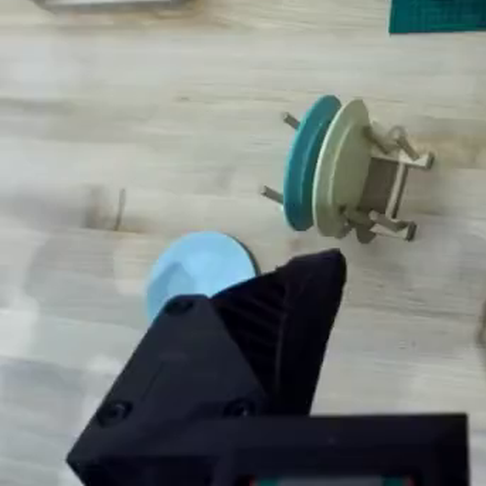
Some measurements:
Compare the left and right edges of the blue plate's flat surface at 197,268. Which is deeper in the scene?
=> left
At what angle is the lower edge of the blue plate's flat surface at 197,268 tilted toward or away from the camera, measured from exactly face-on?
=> 5° toward
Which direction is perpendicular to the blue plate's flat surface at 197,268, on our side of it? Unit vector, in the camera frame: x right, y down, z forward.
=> (-0.55, -0.10, -0.83)
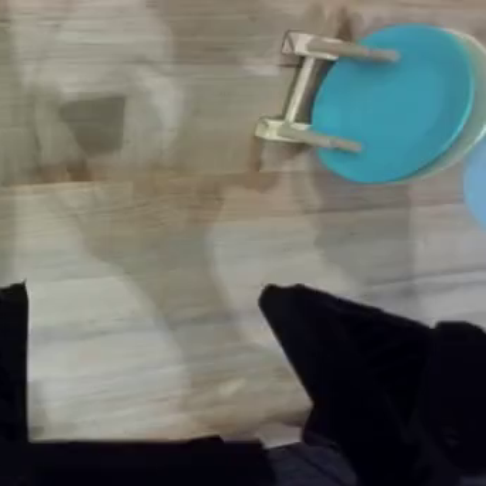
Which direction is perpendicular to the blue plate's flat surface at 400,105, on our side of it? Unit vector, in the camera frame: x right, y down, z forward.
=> (-0.64, 0.00, -0.77)
